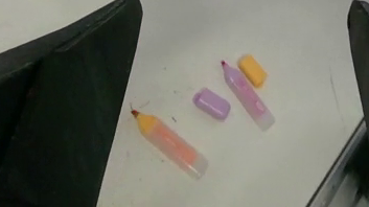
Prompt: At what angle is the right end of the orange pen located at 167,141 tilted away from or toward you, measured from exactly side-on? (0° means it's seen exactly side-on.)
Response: away from me by 7°

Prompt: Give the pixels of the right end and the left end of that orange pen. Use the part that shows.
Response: 204,172 and 131,111

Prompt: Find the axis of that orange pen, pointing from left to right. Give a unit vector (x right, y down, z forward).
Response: (0.77, 0.63, 0.09)

